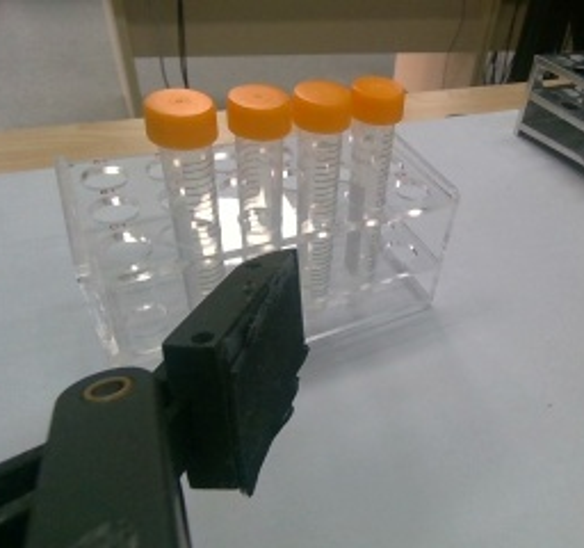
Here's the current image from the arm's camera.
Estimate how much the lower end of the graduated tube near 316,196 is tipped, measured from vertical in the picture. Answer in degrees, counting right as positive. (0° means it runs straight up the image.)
-2
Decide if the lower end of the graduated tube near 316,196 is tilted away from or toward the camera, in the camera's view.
away
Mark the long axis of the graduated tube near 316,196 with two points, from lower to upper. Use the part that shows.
312,304 and 320,81
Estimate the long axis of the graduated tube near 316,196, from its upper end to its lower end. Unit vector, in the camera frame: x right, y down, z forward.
(0.00, 0.75, 0.67)
